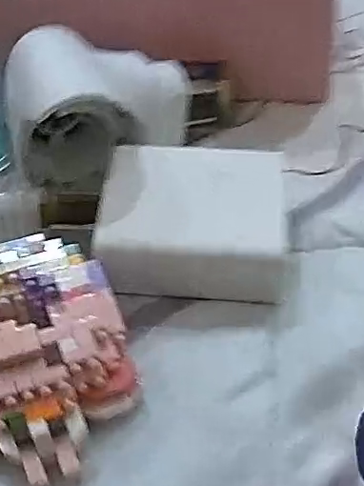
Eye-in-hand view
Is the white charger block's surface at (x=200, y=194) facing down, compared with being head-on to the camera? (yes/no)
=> no
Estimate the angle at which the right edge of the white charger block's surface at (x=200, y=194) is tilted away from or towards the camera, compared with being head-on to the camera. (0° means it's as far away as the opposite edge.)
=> towards the camera by 1°
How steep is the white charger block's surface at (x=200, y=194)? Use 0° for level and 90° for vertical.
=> 2°
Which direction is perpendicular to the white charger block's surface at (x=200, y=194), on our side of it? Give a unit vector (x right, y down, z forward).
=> x=-0.04, y=-0.63, z=-0.77
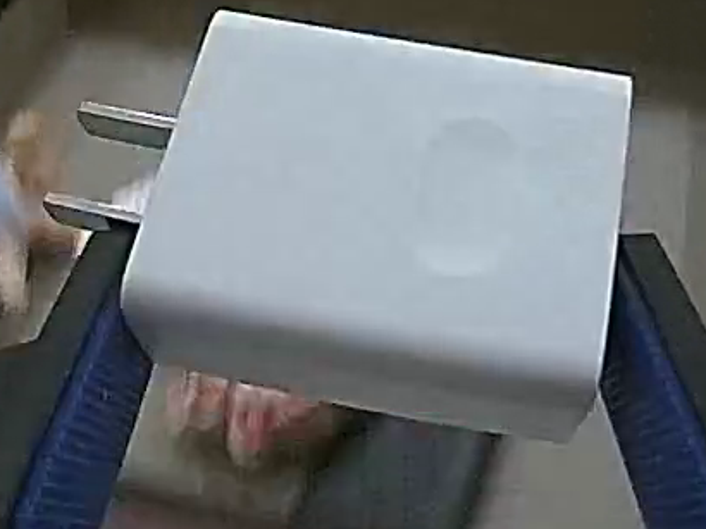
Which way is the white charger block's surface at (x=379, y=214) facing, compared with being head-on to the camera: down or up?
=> up
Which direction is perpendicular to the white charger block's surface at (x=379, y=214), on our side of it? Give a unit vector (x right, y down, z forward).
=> x=-0.01, y=-0.45, z=-0.89
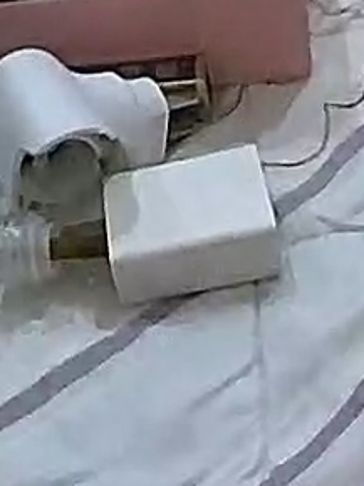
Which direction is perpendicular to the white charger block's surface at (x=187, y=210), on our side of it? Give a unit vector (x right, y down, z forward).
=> x=-0.11, y=-0.63, z=-0.77
